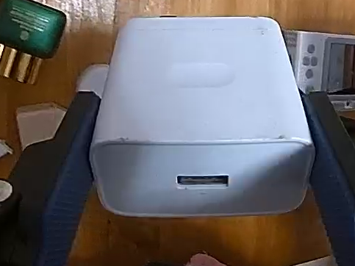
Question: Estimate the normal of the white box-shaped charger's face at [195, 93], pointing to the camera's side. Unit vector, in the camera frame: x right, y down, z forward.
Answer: (-0.03, -0.63, -0.78)

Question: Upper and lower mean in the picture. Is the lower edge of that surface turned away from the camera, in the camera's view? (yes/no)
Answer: no

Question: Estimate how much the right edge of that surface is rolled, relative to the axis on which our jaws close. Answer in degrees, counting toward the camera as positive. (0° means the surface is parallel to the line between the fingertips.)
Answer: 1

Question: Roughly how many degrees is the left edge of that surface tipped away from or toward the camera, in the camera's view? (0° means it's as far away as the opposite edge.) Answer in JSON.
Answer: {"direction": "none", "degrees": 0}

